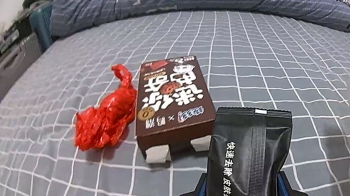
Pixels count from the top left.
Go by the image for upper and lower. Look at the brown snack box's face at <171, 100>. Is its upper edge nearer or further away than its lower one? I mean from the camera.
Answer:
Further away
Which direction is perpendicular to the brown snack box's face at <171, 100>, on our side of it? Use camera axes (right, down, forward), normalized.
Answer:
[-0.14, -0.75, -0.64]
